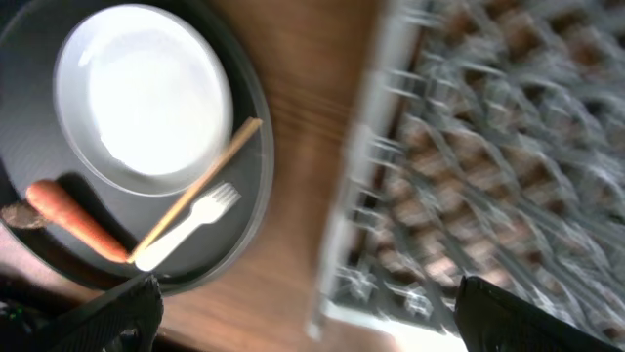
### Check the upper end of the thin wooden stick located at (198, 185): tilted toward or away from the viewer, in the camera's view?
toward

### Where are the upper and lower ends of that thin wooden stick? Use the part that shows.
(259, 119) and (127, 262)

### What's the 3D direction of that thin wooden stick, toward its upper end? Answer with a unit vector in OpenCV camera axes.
(0.70, -0.66, -0.26)

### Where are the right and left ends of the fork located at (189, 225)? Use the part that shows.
(234, 187) and (138, 267)

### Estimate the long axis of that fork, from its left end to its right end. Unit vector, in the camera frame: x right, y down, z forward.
(0.77, -0.60, -0.22)

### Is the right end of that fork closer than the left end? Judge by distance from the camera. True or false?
true

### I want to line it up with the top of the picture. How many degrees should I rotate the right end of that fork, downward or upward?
turn it 40° down

